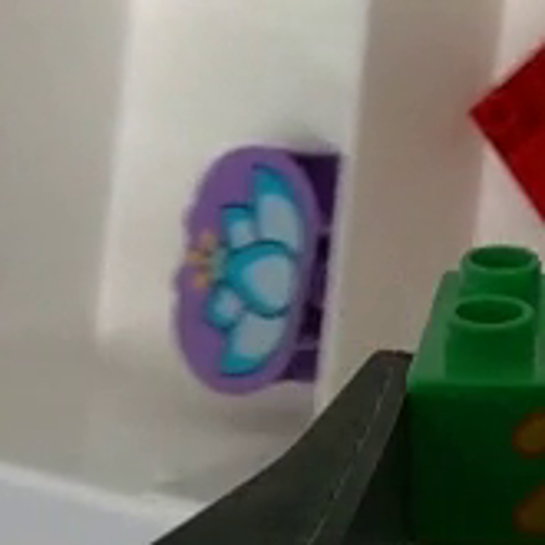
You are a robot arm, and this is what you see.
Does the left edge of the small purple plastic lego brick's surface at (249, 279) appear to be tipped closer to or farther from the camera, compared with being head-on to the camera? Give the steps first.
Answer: Normal (right, down, forward): (-0.61, 0.02, -0.80)
Result: farther
